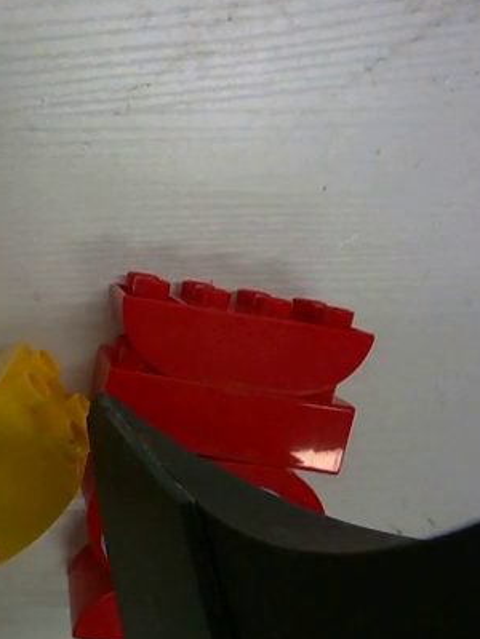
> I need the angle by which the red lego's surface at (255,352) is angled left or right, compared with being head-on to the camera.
right by 18°
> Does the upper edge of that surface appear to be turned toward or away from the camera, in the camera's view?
toward the camera
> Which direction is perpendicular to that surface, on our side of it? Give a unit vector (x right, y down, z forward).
[0.29, 0.11, -0.95]
